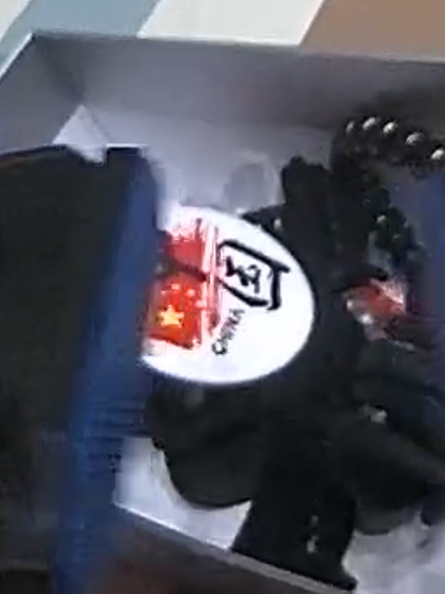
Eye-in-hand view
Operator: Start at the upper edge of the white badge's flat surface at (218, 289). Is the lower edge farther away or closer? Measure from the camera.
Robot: Closer.
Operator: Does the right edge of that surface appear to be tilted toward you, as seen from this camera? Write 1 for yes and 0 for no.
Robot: 0
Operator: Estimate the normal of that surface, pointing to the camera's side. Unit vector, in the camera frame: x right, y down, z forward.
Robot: (0.22, -0.58, -0.78)
